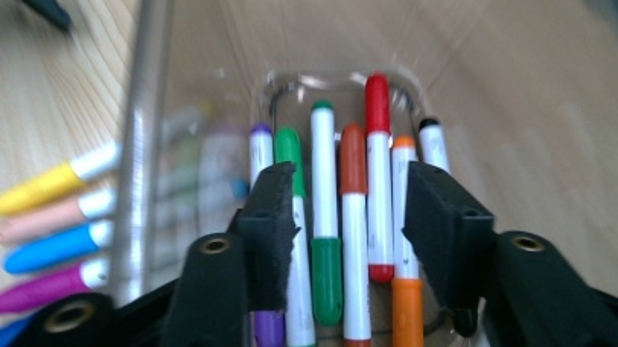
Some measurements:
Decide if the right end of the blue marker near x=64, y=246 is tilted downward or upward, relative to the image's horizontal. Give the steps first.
Ends: right x=114, y=230; left x=4, y=266
Result: Up.
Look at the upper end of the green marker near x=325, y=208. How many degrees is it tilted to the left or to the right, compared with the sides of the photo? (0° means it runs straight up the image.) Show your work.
Ends: upper x=322, y=101; lower x=328, y=325
Result: Left by 2 deg.
